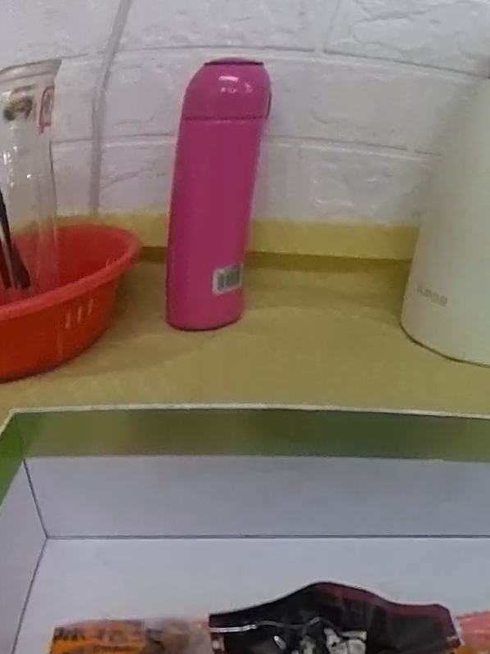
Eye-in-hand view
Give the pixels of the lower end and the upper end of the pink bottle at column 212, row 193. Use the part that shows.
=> column 201, row 330 and column 236, row 58
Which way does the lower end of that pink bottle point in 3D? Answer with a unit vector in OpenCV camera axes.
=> x=-0.02, y=0.93, z=0.37
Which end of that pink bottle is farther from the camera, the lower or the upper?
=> The lower end
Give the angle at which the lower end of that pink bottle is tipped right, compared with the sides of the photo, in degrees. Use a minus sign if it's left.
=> -7
